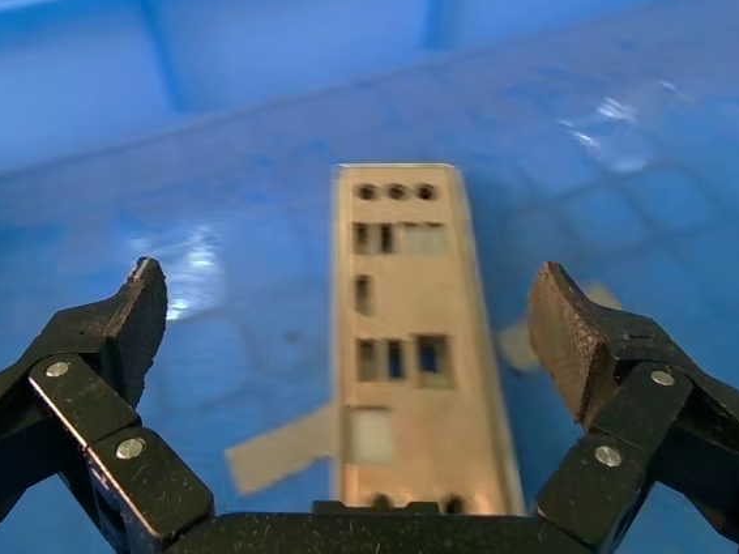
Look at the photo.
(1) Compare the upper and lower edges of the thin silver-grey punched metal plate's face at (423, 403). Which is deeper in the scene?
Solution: The upper edge
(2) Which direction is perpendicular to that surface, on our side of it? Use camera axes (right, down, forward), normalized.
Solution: x=0.03, y=-0.55, z=-0.84
